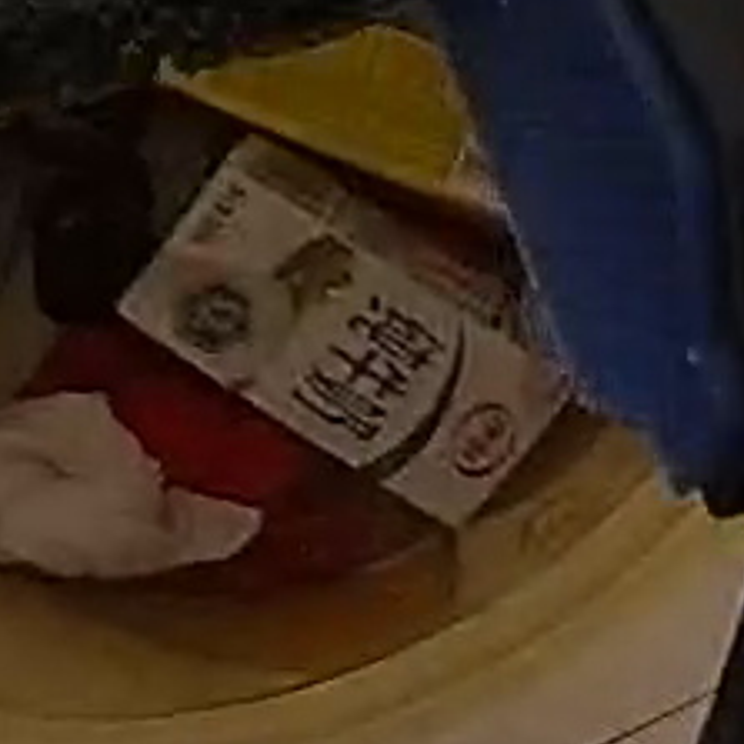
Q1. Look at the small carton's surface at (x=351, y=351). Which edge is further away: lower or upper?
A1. Lower

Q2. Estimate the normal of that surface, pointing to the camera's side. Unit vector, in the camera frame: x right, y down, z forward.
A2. (-0.15, 0.25, -0.96)

